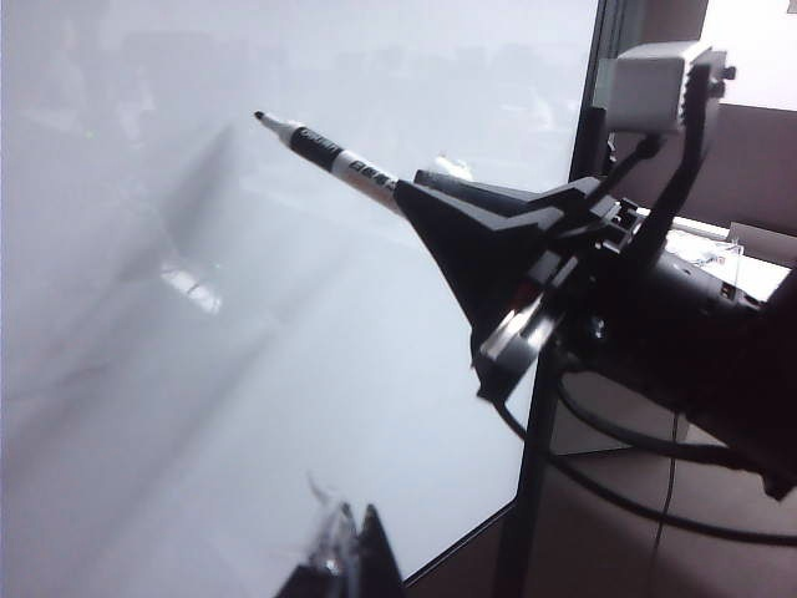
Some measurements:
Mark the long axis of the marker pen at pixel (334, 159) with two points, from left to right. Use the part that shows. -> (255, 112) and (407, 202)
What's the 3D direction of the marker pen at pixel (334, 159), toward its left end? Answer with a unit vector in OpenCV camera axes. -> x=-0.78, y=-0.52, z=0.35
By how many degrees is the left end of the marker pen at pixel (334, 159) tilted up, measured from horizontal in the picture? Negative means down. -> 31
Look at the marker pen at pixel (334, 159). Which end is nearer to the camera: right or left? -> the right end
